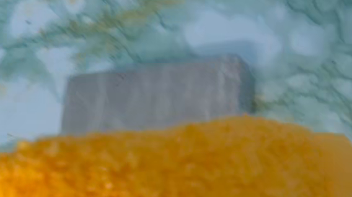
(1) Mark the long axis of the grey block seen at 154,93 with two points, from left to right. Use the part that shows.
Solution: 56,108 and 252,79
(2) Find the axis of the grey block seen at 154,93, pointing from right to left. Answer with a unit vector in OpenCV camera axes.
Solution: [-0.92, 0.11, 0.37]
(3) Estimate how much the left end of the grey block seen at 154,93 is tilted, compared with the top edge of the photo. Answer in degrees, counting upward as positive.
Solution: -8
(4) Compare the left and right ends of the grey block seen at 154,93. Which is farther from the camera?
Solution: the left end
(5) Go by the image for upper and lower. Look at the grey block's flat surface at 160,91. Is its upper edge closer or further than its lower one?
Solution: further
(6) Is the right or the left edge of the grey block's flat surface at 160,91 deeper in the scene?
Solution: the left edge
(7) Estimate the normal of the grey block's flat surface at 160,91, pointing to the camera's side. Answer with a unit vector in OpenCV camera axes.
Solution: [-0.38, -0.42, -0.82]
